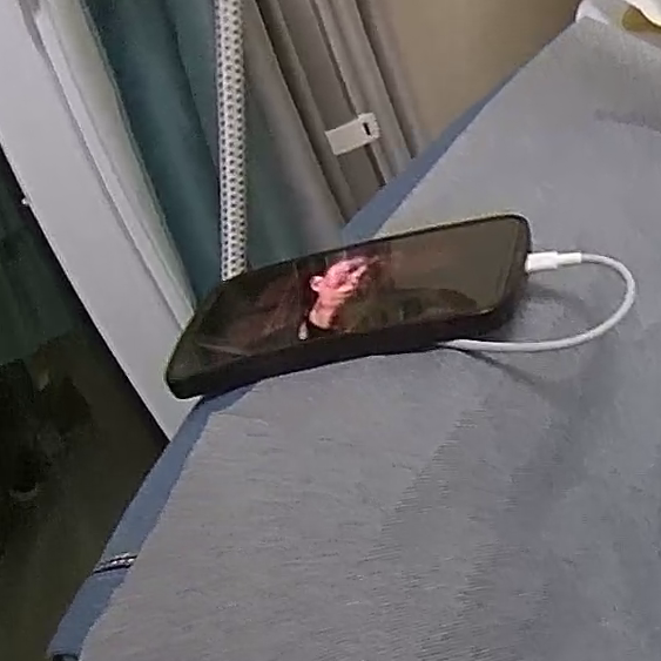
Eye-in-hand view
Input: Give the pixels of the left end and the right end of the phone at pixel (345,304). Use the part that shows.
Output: (162,359) and (534,264)
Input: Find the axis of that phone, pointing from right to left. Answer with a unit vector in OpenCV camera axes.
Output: [-0.92, 0.18, 0.34]
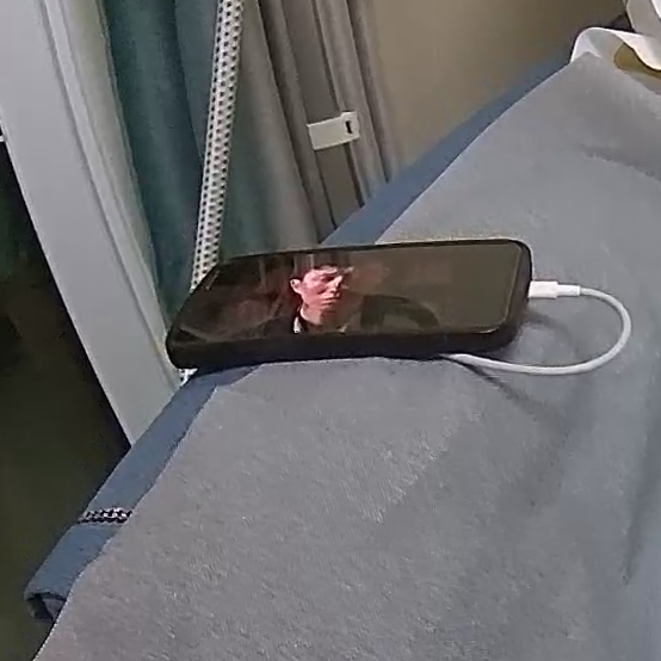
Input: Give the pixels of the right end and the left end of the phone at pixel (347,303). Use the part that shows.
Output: (532,293) and (165,323)
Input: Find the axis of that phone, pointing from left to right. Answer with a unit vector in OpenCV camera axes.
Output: [0.96, -0.05, -0.27]
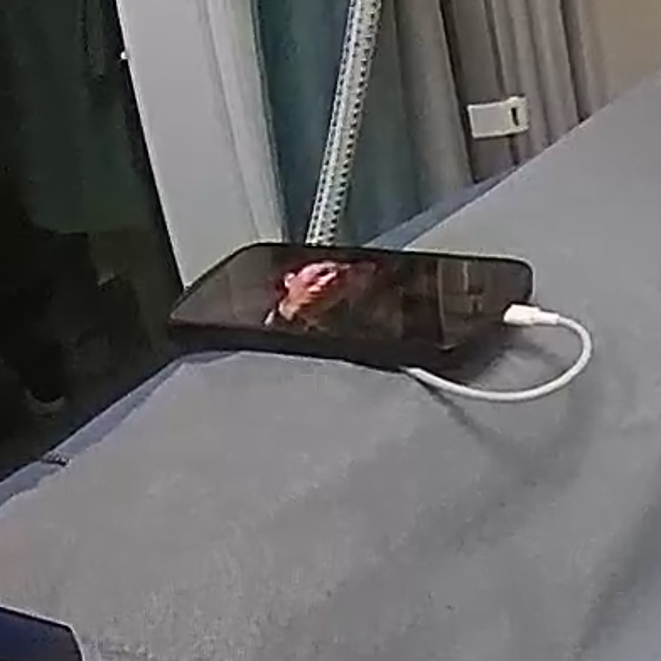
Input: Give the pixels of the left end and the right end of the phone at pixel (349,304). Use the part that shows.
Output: (168,297) and (531,316)
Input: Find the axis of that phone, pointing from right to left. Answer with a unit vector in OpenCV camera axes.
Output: [-0.87, -0.07, 0.48]
